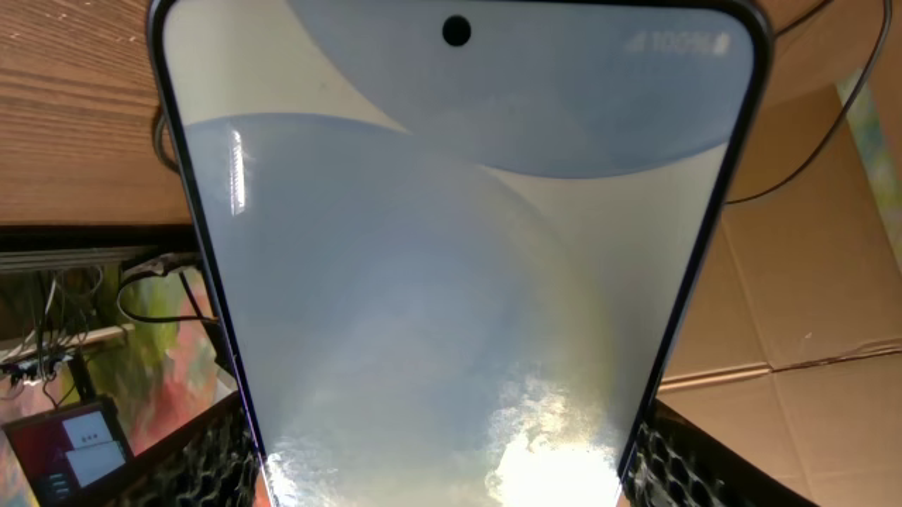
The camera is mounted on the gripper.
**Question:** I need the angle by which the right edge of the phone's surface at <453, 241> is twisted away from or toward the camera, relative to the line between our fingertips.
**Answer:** toward by 2 degrees

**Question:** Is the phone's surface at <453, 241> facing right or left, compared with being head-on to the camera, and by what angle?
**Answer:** left by 2 degrees

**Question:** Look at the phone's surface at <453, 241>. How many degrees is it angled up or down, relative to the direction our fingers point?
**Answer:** down by 1 degree

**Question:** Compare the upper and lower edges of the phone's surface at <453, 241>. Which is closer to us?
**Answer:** upper

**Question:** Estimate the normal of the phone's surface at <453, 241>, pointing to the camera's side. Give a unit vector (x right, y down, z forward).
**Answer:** [-0.03, 0.45, -0.89]

